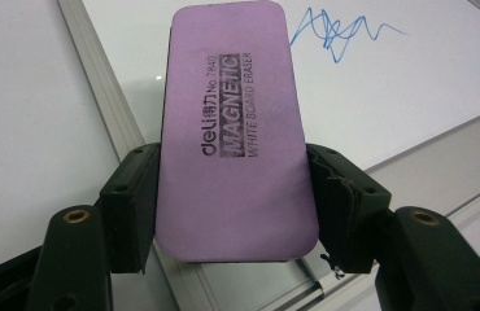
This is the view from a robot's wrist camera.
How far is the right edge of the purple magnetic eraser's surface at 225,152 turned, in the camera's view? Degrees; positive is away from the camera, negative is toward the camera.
0
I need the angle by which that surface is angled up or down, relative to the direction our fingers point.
39° up
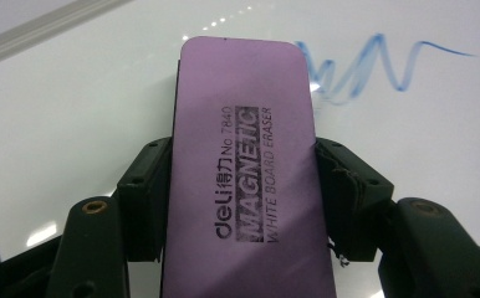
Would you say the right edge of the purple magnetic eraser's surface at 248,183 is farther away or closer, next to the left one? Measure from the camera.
farther away
